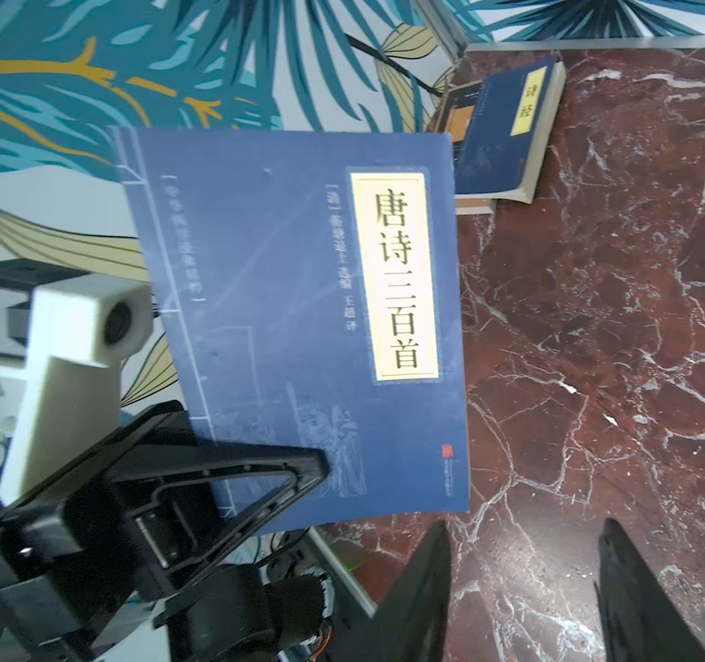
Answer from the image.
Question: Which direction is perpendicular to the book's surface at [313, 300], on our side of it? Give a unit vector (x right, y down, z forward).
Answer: (-0.25, 0.30, -0.92)

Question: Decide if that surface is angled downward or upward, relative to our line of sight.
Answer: Down.

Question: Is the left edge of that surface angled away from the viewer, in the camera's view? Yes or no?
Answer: Yes.

